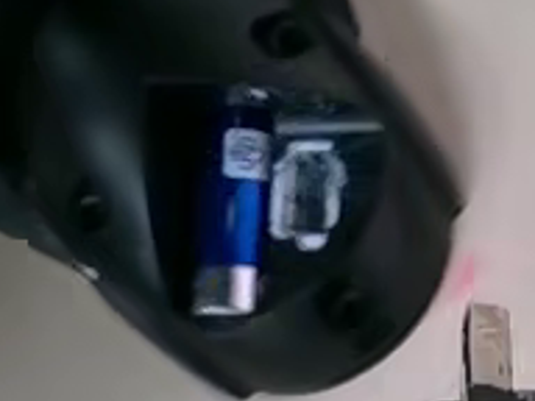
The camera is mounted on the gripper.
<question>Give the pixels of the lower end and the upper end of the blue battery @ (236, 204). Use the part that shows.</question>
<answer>(219, 319) and (253, 87)</answer>
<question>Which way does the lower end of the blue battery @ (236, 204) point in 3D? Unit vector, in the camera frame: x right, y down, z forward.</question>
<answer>(-0.16, 0.99, -0.03)</answer>
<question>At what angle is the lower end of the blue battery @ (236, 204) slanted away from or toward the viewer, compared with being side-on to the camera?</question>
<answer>Toward the viewer by 1°.</answer>
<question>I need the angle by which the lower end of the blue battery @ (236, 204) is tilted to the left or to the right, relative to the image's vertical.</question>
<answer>To the left by 8°.</answer>
